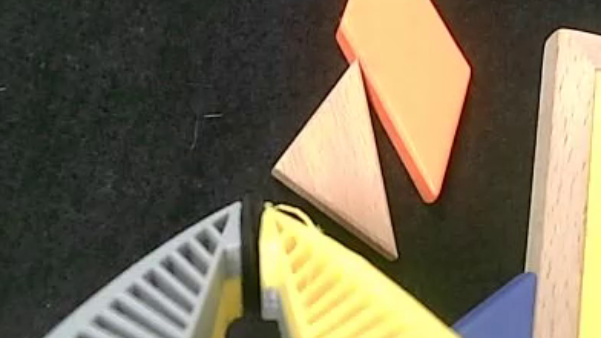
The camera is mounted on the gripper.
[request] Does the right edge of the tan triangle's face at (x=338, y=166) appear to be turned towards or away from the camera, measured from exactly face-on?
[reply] Away
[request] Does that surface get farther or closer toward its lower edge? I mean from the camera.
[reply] Closer
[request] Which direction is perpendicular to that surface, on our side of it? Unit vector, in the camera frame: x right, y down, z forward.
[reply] [0.16, -0.21, -0.97]
